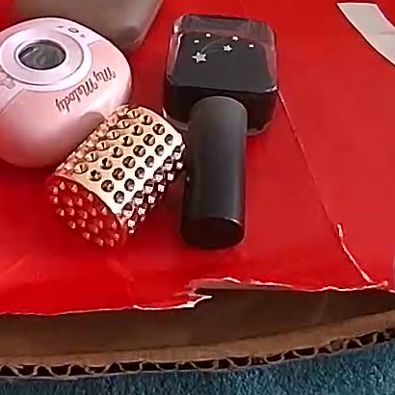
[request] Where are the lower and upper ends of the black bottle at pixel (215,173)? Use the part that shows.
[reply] (209,249) and (219,96)
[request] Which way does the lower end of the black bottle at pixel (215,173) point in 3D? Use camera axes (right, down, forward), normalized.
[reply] x=-0.07, y=0.86, z=-0.50
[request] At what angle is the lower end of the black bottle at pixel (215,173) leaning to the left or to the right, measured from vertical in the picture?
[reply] To the left by 4°.
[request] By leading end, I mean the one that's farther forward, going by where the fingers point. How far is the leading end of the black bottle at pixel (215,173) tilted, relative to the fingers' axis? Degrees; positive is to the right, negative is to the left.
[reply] 8
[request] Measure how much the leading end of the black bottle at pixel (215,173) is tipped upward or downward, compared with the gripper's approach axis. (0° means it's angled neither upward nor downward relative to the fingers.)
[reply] Upward by 32°.
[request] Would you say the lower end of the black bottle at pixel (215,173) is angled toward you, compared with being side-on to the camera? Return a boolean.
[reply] True
